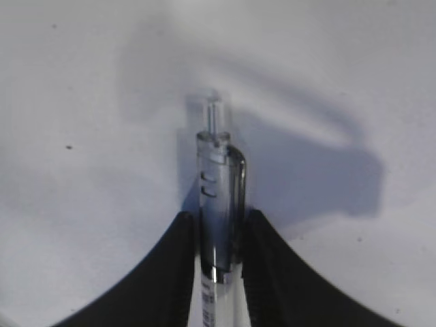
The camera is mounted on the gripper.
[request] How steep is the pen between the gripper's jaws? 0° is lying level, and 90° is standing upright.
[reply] 4 degrees
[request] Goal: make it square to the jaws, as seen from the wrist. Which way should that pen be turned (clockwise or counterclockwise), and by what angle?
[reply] 0 degrees
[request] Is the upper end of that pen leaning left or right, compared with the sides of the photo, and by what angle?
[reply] 0 degrees
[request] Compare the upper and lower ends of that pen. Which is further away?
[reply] the lower end
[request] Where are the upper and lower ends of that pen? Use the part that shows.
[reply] (x=219, y=94) and (x=220, y=326)
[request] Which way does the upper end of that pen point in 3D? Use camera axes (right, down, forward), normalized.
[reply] [0.00, -0.96, -0.27]
